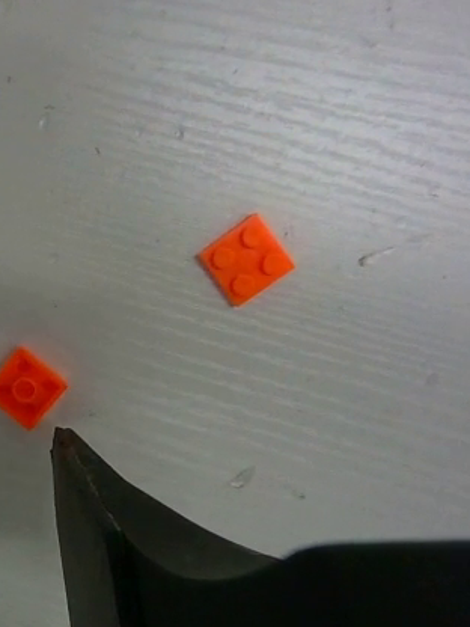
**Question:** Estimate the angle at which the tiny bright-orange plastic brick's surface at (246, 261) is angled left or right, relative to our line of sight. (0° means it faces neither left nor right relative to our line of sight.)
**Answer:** right by 12 deg

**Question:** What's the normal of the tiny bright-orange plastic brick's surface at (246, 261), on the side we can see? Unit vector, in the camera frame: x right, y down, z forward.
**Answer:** (0.19, 0.10, -0.98)

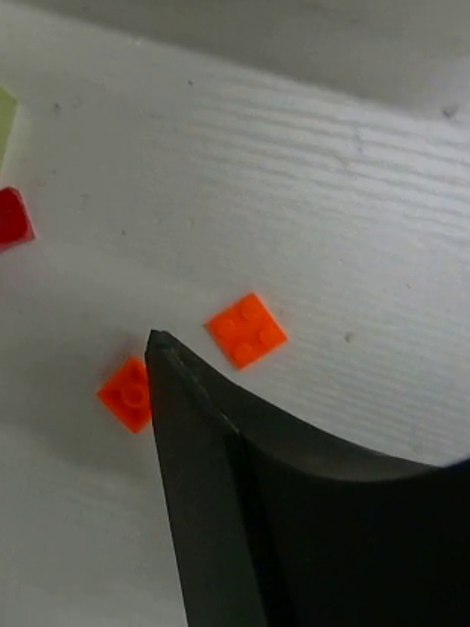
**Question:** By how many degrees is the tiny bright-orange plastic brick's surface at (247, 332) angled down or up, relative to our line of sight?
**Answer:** down by 7 deg

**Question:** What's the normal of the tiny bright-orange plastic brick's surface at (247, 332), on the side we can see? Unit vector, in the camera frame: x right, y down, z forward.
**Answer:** (-0.03, 0.09, -1.00)

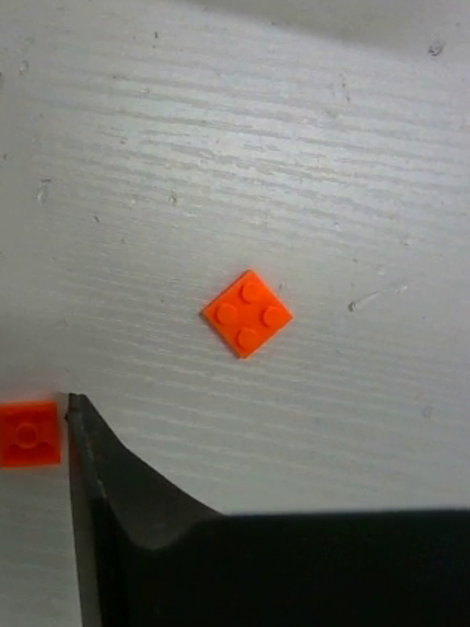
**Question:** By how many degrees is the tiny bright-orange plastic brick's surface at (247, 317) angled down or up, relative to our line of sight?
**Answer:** down by 3 deg

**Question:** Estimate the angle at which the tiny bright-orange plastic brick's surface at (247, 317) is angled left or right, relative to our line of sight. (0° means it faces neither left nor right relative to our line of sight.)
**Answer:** right by 15 deg

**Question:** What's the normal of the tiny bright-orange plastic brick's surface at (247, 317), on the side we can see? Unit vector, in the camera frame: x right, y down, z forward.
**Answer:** (0.23, 0.05, -0.97)

